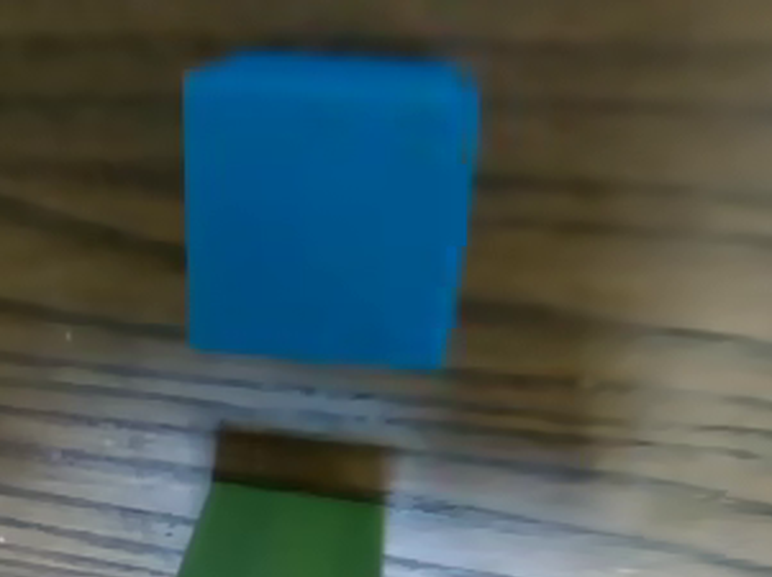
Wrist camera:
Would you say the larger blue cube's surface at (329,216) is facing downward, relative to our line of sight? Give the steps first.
Normal (right, down, forward): (-0.04, 0.27, -0.96)
Result: Yep.
